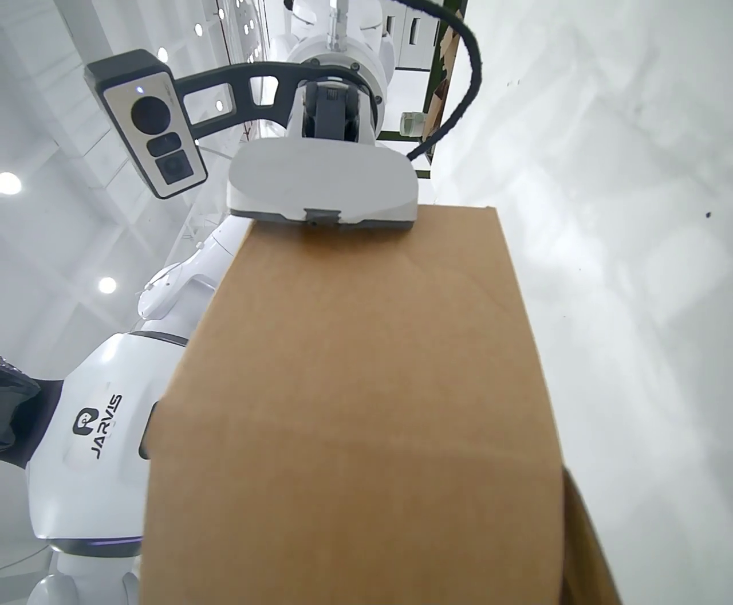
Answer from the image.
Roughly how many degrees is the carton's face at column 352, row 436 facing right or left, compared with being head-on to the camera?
right by 1°
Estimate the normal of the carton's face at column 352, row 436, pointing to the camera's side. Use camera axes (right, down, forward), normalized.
(0.06, -0.54, -0.84)
